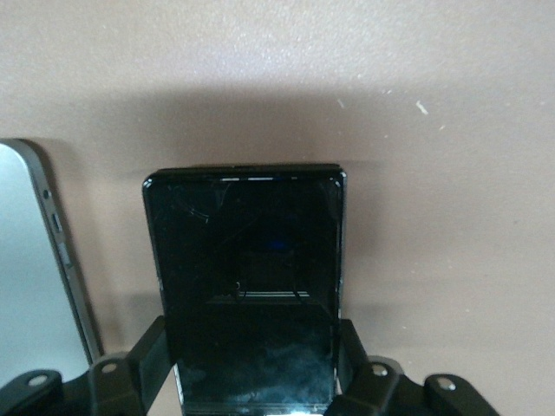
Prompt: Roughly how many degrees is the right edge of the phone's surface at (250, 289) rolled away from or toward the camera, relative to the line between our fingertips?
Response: Toward by 2 degrees

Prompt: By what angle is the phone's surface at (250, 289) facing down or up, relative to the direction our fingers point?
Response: Down by 10 degrees

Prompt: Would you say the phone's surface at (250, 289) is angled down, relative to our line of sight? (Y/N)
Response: Y

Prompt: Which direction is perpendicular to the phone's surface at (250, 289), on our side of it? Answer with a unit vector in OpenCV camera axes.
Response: x=-0.02, y=0.28, z=-0.96

